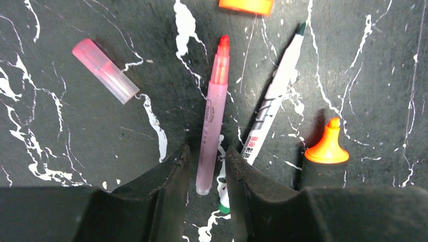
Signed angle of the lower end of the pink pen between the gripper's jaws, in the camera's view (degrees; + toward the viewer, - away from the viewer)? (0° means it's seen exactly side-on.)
-24
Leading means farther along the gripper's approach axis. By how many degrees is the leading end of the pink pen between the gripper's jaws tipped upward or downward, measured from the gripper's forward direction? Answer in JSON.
{"direction": "up", "degrees": 62}
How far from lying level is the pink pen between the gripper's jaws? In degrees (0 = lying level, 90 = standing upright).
1 degree.
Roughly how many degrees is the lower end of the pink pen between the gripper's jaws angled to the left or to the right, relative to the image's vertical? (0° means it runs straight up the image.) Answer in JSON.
{"direction": "left", "degrees": 8}
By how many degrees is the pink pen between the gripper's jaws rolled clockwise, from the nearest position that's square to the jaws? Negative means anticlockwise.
8
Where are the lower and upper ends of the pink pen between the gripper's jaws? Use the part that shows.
(202, 195) and (225, 35)
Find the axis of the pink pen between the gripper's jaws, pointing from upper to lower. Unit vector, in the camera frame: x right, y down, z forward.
(-0.14, 0.92, 0.37)
